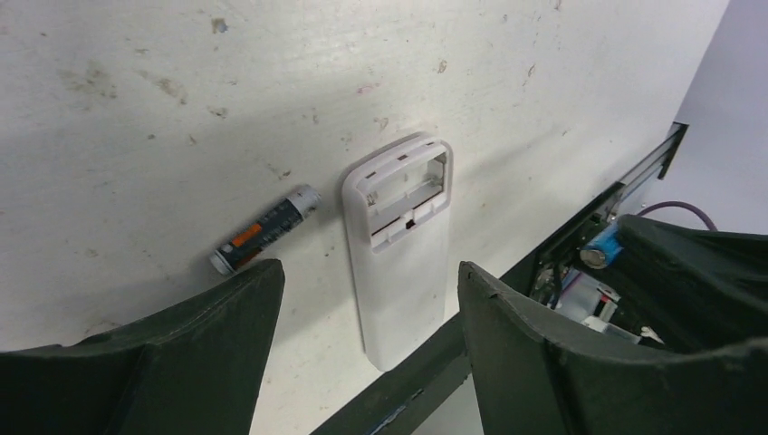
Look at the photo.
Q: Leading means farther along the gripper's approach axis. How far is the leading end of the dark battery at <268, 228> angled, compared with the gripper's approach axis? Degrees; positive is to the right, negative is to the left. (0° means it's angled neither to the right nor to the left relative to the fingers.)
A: 47
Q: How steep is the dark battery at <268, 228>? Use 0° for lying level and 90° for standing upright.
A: 2 deg.
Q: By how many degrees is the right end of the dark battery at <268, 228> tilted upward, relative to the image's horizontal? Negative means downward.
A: 38
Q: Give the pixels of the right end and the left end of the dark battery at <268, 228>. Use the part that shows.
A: <316, 190> and <216, 269>
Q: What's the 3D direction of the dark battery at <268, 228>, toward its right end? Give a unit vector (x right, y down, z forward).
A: x=0.72, y=-0.62, z=0.29
